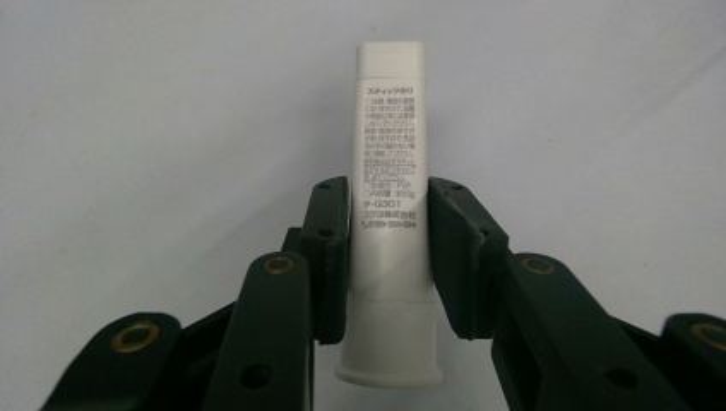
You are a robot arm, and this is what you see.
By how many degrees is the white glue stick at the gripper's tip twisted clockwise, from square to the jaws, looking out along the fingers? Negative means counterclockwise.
-1
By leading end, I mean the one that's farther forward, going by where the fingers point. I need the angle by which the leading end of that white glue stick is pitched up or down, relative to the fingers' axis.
61° up.
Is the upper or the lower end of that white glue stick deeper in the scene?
Upper.
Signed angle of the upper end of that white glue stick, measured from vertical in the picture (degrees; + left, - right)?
1
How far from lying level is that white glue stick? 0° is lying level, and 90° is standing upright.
3°.
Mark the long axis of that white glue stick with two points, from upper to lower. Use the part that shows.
387,42 and 395,386
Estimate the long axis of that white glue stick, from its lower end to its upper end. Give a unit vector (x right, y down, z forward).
[-0.01, -0.98, 0.21]
